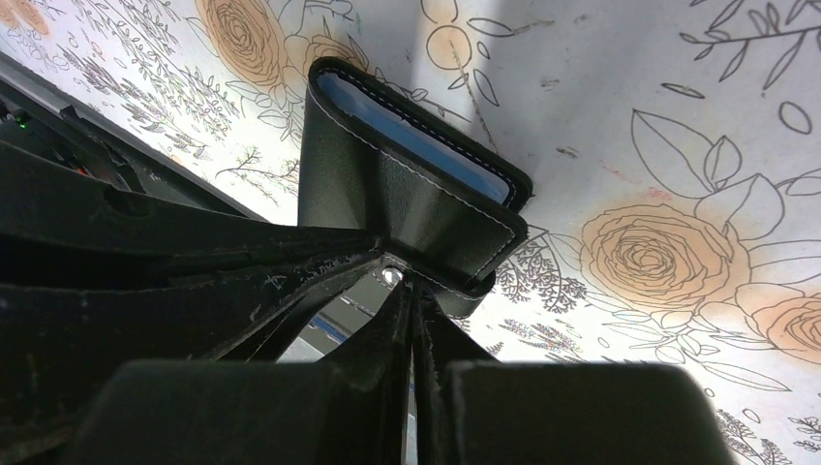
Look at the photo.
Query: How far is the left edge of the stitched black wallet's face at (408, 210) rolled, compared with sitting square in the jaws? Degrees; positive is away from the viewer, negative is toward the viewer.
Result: 26
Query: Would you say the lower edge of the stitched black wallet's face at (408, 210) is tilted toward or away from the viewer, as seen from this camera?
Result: away from the viewer
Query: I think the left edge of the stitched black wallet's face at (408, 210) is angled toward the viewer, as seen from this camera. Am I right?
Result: nope
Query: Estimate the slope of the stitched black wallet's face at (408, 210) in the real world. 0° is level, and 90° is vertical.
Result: 7°
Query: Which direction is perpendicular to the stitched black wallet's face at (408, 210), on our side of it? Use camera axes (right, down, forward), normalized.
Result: x=-0.45, y=0.62, z=-0.64
